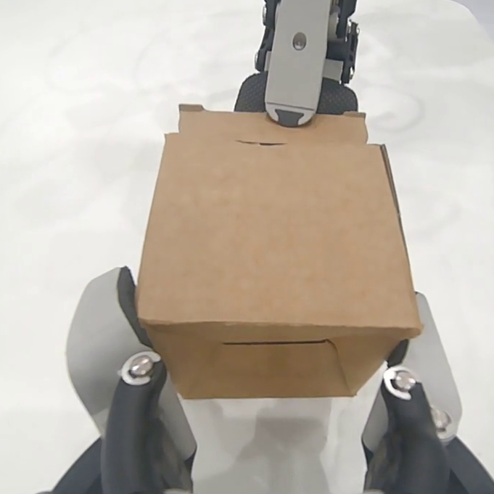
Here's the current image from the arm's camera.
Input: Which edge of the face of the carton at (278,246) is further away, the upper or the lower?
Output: upper
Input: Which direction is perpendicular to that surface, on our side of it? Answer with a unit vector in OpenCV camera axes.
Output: x=-0.03, y=-0.63, z=-0.78
